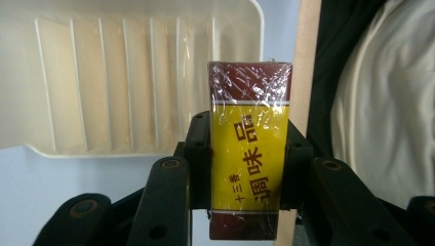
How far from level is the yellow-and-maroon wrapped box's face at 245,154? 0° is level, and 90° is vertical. 3°
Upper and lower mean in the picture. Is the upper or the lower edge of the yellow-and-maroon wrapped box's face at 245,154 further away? lower
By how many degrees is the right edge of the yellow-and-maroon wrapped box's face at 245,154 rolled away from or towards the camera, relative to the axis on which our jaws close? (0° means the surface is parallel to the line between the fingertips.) 1° towards
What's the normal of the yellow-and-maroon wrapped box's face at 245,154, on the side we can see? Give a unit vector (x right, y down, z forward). (-0.01, 0.19, -0.98)
